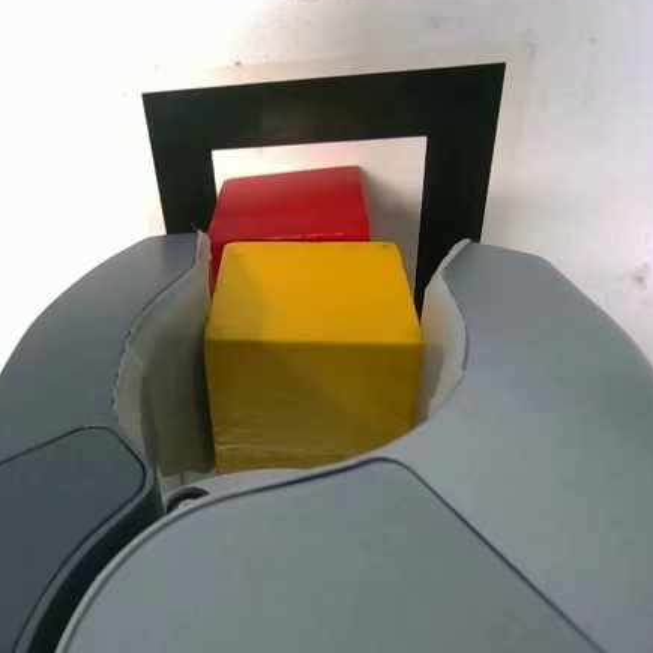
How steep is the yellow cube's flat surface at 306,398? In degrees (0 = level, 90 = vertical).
7°
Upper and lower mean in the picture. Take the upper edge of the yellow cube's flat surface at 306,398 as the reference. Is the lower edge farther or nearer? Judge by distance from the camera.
farther
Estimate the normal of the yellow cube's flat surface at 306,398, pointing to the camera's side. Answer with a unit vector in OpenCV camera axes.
x=0.01, y=0.50, z=-0.87
